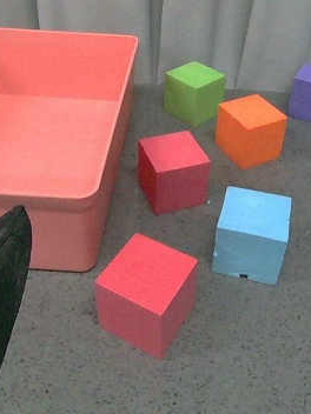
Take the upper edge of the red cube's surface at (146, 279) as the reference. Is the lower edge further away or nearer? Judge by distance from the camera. nearer
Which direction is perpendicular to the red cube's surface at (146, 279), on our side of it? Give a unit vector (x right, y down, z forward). x=0.02, y=-0.72, z=-0.69
